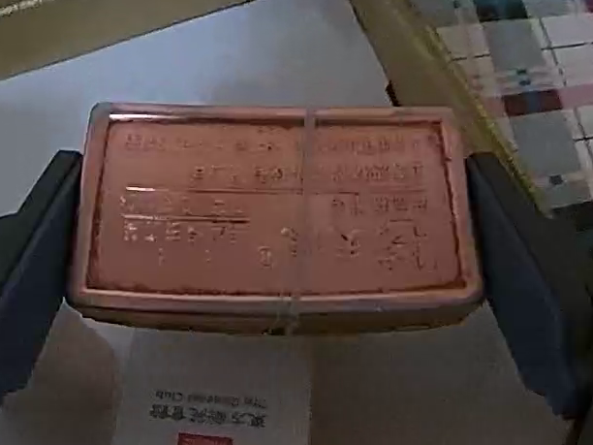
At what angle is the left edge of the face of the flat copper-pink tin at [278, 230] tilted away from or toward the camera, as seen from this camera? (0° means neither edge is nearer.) toward the camera by 1°
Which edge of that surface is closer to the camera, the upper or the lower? the lower edge
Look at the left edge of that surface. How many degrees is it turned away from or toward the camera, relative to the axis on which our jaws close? 0°
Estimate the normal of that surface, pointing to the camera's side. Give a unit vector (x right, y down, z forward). (0.04, -0.37, -0.93)
